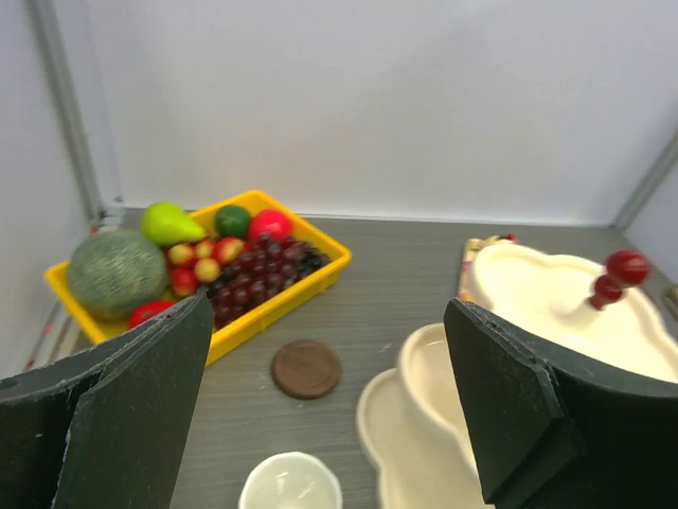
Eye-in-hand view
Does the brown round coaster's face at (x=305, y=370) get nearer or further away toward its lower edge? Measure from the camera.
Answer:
nearer
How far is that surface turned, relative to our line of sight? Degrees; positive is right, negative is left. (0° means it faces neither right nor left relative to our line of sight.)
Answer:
6
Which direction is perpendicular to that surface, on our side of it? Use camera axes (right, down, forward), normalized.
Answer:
(0.15, -0.75, -0.64)
